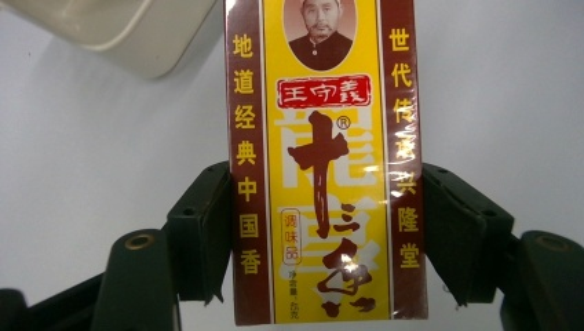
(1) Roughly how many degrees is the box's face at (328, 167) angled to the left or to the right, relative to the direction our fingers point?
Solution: 1° left
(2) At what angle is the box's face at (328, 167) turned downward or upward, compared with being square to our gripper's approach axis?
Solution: 17° up
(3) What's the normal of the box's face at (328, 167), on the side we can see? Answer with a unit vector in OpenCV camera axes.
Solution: (-0.02, 0.00, -1.00)
